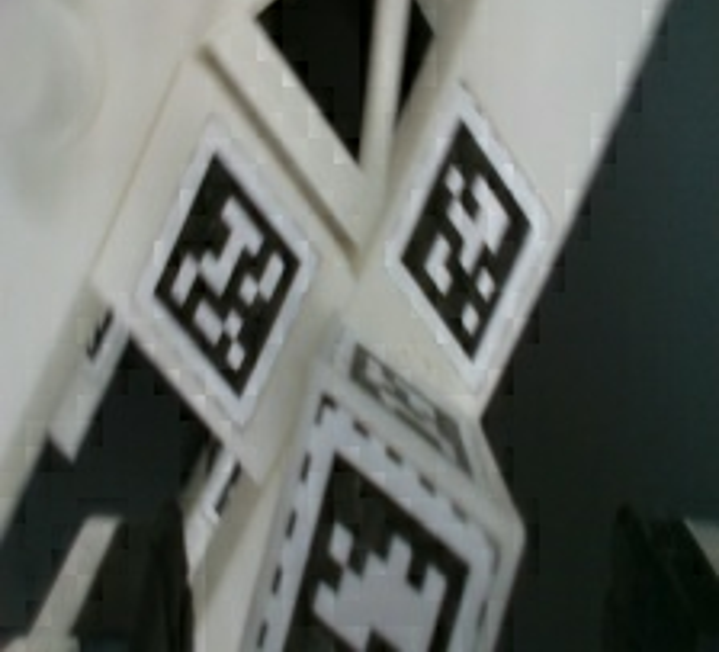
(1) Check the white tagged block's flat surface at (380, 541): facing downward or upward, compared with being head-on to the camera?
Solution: Down
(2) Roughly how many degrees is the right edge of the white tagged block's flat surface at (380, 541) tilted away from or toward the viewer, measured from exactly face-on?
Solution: 4 degrees away
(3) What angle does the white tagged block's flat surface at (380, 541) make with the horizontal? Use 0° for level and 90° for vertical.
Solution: 6 degrees
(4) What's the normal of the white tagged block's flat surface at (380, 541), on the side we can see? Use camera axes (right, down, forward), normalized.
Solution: x=0.03, y=0.17, z=-0.99
